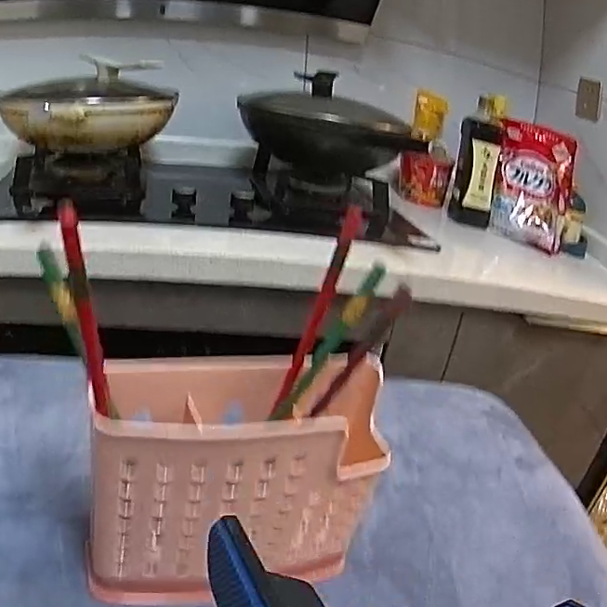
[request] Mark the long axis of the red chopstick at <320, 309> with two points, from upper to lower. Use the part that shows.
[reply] <358, 206> and <277, 410>
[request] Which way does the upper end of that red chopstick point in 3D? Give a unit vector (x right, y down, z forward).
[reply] [0.37, -0.92, -0.15]
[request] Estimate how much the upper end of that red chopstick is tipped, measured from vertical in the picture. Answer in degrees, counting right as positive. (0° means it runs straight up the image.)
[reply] 22
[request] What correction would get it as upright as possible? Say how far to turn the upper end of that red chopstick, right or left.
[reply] Turn it 10° left.
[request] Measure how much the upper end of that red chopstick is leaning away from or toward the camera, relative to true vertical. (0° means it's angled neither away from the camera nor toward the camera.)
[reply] 15° away from the camera.
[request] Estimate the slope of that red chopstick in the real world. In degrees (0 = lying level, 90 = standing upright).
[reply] 72°.
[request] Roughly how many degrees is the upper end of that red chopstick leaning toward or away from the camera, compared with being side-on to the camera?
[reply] 9° toward the camera.
